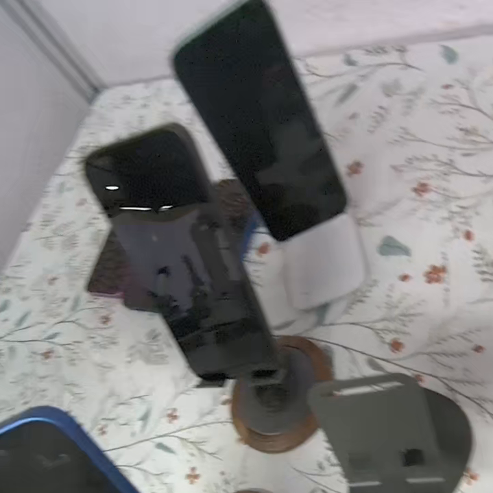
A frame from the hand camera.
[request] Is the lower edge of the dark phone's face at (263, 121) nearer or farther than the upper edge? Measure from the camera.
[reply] farther
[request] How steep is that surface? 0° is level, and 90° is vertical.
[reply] 78°
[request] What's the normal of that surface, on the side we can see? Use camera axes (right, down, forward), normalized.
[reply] x=-0.03, y=0.58, z=-0.81
